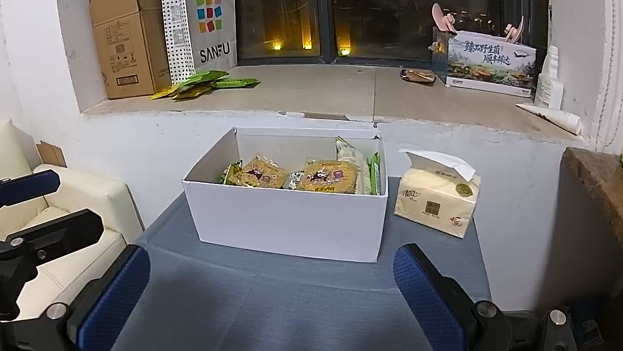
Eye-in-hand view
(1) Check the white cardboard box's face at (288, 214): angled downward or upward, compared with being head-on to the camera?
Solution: downward
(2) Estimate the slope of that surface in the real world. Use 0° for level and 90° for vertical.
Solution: 90 degrees
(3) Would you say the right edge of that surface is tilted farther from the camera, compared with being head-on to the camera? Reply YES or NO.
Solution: NO
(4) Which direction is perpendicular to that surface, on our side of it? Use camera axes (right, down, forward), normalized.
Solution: [-0.16, 0.53, -0.83]
